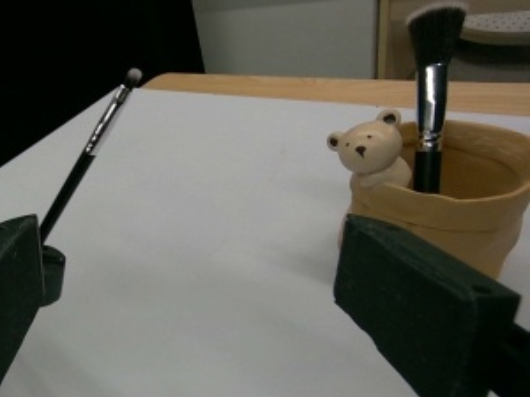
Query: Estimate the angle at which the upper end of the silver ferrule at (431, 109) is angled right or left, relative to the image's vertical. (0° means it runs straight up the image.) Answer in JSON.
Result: {"direction": "right", "degrees": 2}
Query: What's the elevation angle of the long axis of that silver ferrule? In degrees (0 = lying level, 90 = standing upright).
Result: 51 deg
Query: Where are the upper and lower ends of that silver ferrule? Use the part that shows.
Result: (432, 65) and (429, 151)
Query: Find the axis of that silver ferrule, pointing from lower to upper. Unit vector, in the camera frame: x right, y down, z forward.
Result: (0.00, -1.00, -0.02)
